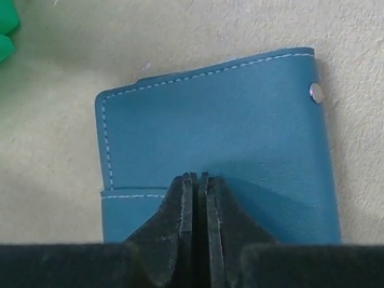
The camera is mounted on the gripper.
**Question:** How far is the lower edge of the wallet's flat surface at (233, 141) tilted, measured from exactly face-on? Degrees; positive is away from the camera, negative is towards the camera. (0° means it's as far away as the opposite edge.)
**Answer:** 1

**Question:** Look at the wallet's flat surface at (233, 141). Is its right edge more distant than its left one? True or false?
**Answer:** false

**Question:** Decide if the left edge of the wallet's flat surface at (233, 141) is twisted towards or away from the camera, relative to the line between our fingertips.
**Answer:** away from the camera

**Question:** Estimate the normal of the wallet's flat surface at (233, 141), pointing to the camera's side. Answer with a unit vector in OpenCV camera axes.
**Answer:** (-0.40, 0.02, -0.91)

